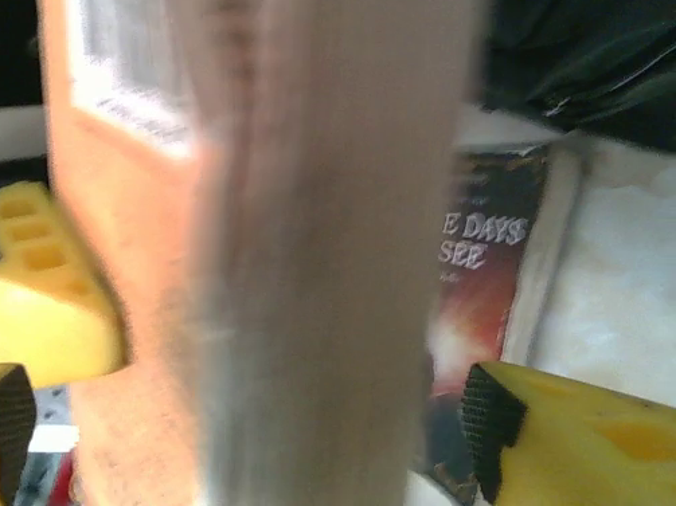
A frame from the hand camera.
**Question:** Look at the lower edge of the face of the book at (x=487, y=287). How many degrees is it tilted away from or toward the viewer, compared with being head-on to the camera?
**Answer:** 10 degrees toward

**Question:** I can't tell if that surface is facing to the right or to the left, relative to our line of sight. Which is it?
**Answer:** Left

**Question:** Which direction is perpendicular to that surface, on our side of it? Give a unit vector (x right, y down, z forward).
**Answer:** [-0.78, -0.19, -0.59]

